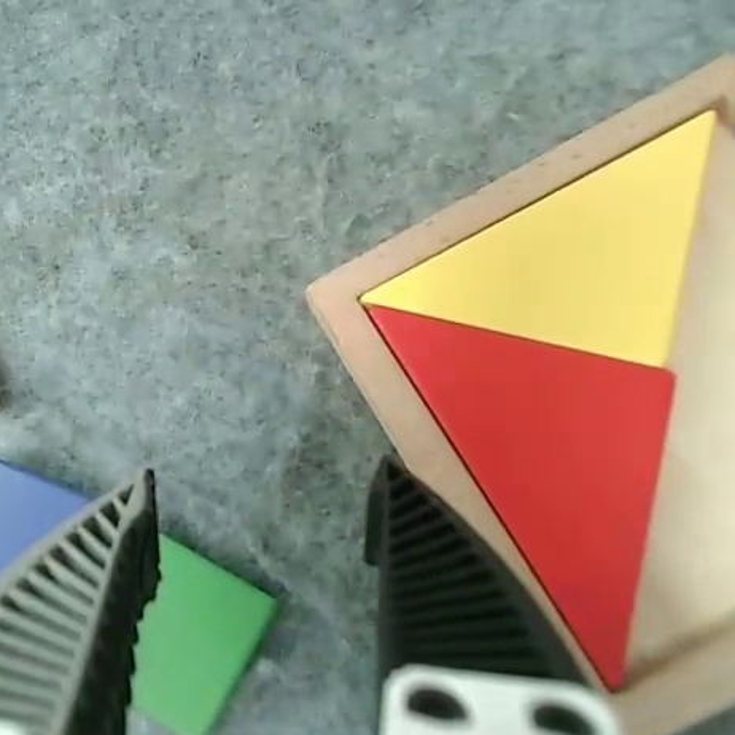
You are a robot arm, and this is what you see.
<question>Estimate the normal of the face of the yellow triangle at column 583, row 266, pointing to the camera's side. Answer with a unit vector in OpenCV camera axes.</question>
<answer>(-0.04, -0.25, -0.97)</answer>
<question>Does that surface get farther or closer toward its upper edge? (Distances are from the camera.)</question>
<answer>farther</answer>
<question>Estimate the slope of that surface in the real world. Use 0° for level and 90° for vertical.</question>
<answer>2 degrees</answer>
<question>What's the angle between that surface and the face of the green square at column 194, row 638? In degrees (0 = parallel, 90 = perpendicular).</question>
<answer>0 degrees</answer>
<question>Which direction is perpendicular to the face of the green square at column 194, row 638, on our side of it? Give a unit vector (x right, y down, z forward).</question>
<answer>(-0.04, -0.26, -0.97)</answer>
